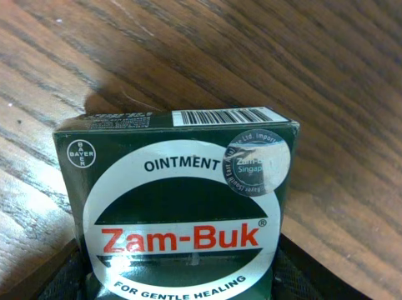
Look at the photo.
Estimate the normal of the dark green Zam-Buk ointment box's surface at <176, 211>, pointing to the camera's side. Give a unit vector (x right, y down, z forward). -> [0.11, 0.30, -0.95]
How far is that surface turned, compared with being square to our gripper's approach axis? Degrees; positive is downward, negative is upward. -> -9
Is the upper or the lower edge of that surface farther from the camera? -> lower
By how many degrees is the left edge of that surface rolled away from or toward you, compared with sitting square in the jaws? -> 1° toward
